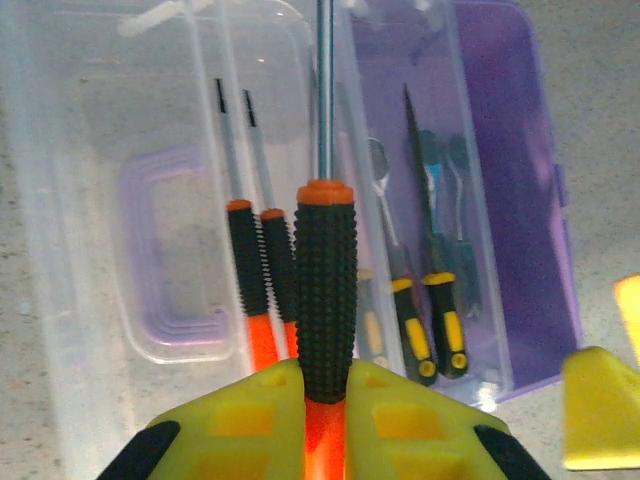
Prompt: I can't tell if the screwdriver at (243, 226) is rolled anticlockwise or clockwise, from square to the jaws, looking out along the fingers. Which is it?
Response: Anticlockwise.

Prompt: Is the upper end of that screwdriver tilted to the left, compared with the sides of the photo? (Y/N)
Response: Y

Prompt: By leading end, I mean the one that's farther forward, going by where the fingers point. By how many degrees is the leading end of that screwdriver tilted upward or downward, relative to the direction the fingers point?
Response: Upward by 61°.

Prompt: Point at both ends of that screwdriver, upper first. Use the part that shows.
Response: (218, 78) and (267, 368)

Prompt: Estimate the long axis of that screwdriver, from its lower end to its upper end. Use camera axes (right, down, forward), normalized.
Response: [-0.18, -0.98, 0.04]

